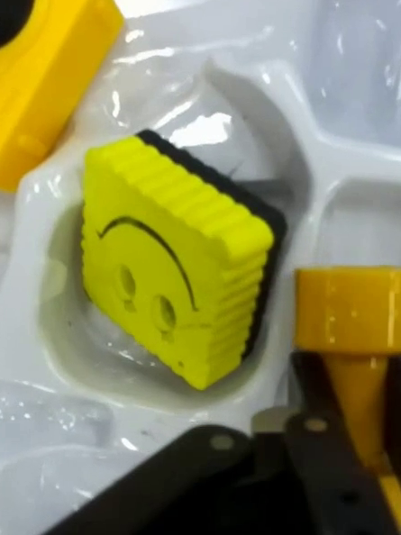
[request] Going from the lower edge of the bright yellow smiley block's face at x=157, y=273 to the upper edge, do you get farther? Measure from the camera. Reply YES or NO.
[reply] NO
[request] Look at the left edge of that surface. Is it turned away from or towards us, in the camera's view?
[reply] away
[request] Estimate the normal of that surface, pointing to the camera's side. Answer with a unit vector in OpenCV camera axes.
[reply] [-0.60, 0.33, -0.73]
